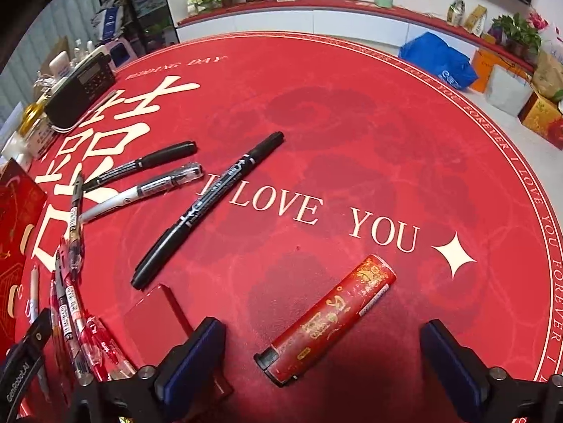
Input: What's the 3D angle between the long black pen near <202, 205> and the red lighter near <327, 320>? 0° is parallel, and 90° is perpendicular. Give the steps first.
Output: Ends: lower <133, 287>; upper <283, 134>
Axis, upper to lower (right, down, forward): (-0.65, 0.68, -0.33)
Other ends: right <385, 262>; left <267, 375>
Other axis, left to right: (0.76, -0.59, 0.25)
Result: 9 deg
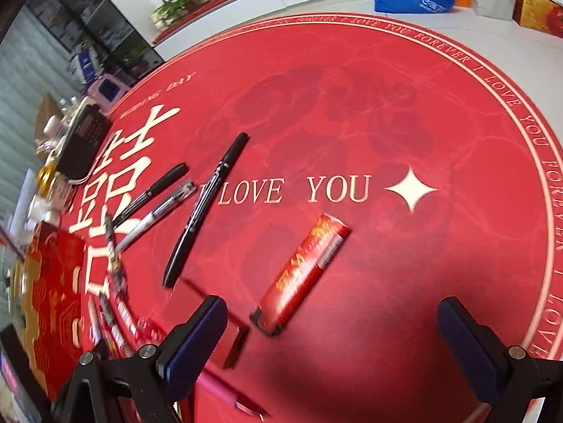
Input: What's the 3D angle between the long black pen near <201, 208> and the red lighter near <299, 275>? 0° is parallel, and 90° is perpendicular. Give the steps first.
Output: Ends: upper <246, 133>; lower <166, 288>
Axis, lower to upper (right, down, forward): (0.45, -0.88, 0.17)
Other ends: upper <338, 219>; lower <260, 331>
Other axis, lower to upper: (0.59, -0.81, 0.07)
Result: 11 deg
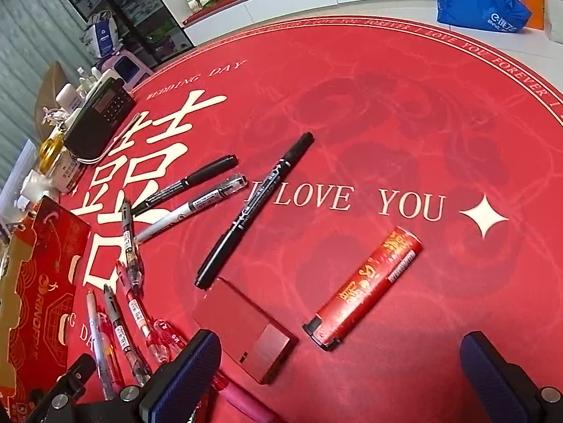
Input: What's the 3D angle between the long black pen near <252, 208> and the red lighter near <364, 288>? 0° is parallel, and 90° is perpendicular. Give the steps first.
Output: Ends: lower <198, 288>; upper <311, 133>
Axis, upper to lower (right, down, forward): (-0.58, 0.80, -0.18)
Other ends: upper <411, 233>; lower <315, 341>
Other axis, lower to upper: (0.69, -0.72, 0.07)
Result: 10 deg
